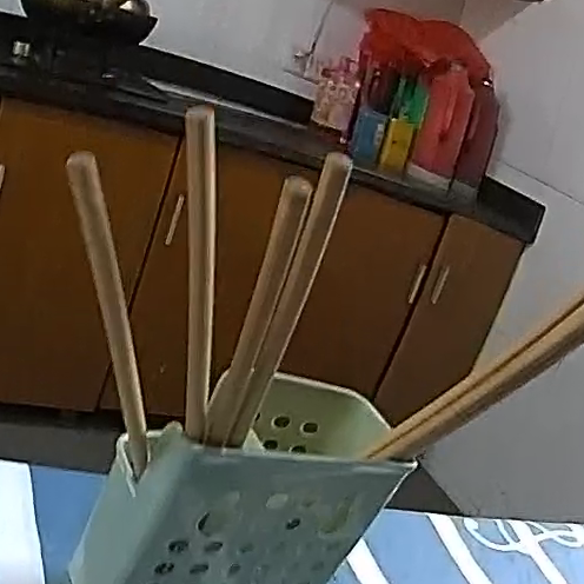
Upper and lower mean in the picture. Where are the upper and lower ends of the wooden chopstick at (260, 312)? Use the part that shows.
(304, 179) and (208, 442)
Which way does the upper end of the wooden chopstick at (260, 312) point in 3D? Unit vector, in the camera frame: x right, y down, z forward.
(0.28, -0.68, -0.68)
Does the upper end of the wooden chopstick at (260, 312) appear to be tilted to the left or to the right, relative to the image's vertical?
right
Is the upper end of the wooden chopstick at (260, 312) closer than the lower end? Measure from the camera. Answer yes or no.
yes
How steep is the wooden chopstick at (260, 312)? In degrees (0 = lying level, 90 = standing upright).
62°
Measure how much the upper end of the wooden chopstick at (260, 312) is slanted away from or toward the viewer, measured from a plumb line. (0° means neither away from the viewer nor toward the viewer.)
28° toward
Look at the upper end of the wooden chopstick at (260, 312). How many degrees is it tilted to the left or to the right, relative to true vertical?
2° left
